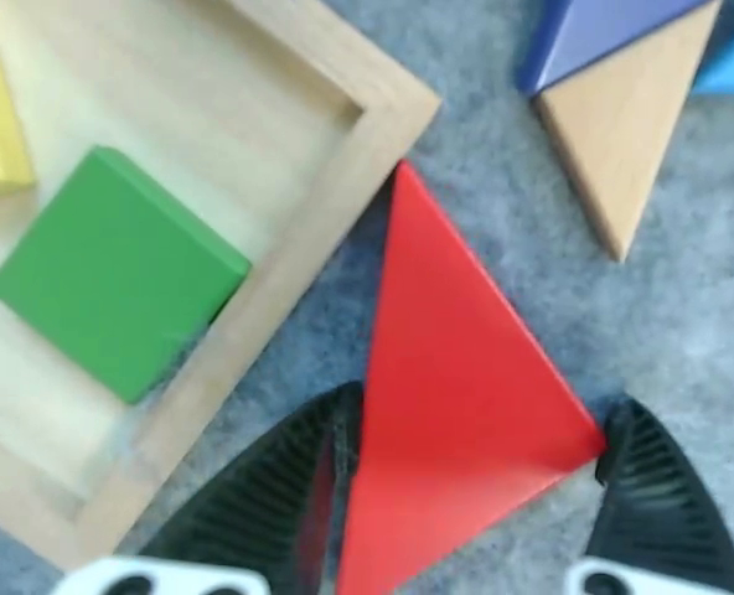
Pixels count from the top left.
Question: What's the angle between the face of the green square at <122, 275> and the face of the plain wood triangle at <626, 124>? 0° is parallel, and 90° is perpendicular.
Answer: 2 degrees

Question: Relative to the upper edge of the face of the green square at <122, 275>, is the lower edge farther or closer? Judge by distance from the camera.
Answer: farther

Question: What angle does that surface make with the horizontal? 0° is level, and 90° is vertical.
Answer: 2 degrees

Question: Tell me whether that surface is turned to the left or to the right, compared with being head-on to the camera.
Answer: left

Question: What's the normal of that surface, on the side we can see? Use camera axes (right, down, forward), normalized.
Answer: (-0.10, 0.18, -0.98)

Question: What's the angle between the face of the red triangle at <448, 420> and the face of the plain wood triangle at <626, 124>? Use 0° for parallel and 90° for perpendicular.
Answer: 4 degrees

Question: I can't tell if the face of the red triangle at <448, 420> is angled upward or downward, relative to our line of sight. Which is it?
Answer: down

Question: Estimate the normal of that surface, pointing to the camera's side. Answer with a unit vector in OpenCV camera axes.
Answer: (-0.17, 0.20, -0.96)

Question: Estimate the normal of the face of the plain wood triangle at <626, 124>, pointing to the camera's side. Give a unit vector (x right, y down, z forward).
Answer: (-0.12, 0.16, -0.98)

